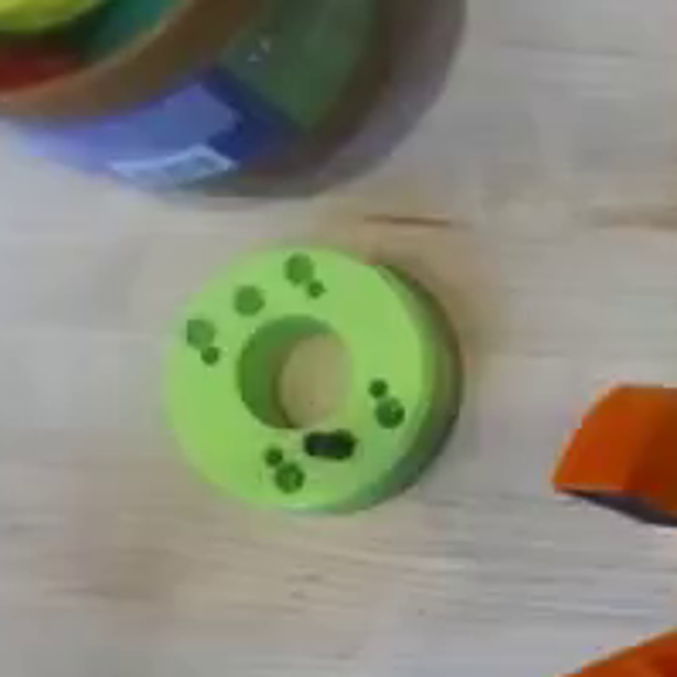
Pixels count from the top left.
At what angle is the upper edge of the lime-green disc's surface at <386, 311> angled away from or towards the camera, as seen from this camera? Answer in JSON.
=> {"direction": "away", "degrees": 16}
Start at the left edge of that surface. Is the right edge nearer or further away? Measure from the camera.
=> Nearer.
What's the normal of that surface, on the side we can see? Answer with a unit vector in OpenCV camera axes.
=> [-0.48, -0.23, -0.85]
